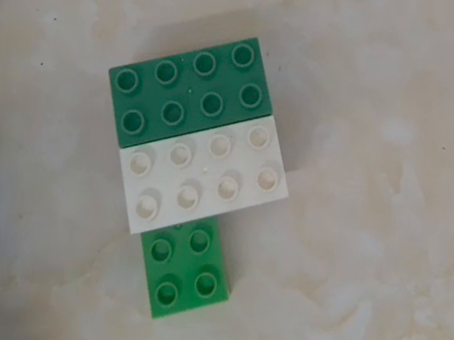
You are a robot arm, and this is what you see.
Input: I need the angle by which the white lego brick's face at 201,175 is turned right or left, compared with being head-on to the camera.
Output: Left by 6 deg
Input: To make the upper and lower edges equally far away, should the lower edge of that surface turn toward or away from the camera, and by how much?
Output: Turn it away from the camera by 5 deg
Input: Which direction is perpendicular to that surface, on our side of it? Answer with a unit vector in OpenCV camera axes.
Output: (-0.07, -0.09, -0.99)
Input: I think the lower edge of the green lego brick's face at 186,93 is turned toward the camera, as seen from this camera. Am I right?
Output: Yep
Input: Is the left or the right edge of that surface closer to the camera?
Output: The right edge
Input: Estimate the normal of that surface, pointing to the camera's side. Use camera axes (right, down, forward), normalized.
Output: (-0.08, -0.11, -0.99)
